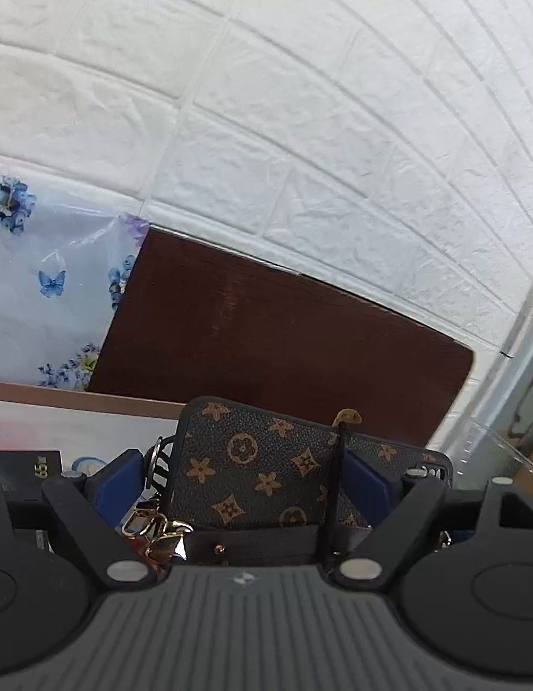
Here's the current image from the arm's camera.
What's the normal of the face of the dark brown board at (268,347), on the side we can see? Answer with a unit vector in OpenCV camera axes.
[0.46, 0.43, -0.77]

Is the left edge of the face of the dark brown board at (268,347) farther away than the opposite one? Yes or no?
No

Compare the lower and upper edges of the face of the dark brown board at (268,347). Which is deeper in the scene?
The lower edge

